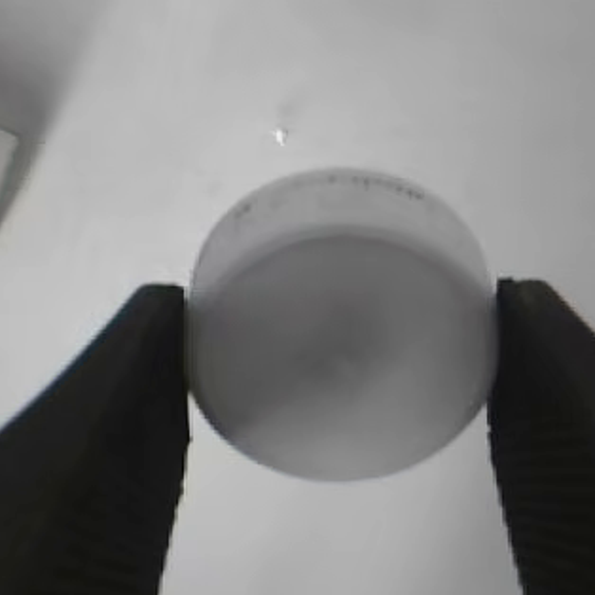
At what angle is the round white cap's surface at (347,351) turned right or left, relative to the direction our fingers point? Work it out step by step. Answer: Normal (right, down, forward): [-0.10, 0.49, -0.87]
Fingers: [0.02, -0.55, 0.84]
Result: 4° left
